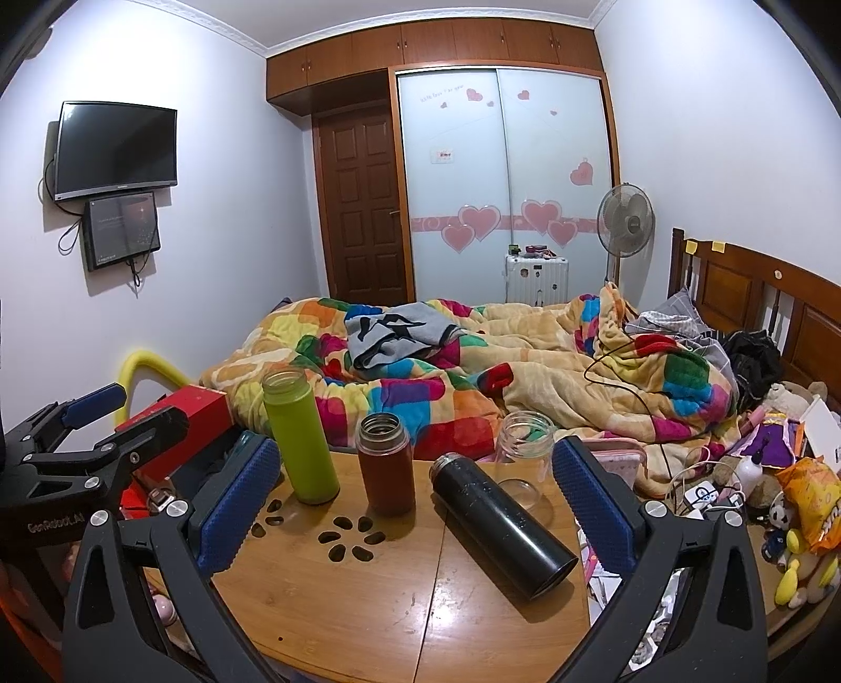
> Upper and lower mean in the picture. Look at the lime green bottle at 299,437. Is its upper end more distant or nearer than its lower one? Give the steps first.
Ends: upper 280,370; lower 322,503
Axis, lower to upper (right, down, forward): (-0.08, -0.94, -0.32)
Result: Nearer
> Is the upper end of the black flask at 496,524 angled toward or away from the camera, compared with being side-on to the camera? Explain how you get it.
Ends: upper 438,459; lower 556,586
Axis, lower to upper (right, down, forward): (-0.44, -0.29, 0.85)
Result: Away
